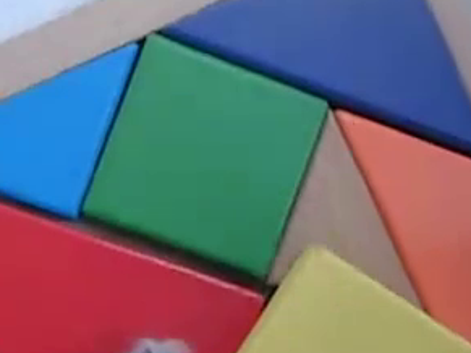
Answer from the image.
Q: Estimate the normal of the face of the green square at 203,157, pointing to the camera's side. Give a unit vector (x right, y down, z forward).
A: (0.12, -0.14, -0.98)
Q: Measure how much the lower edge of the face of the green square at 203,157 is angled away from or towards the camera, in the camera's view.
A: 9° towards
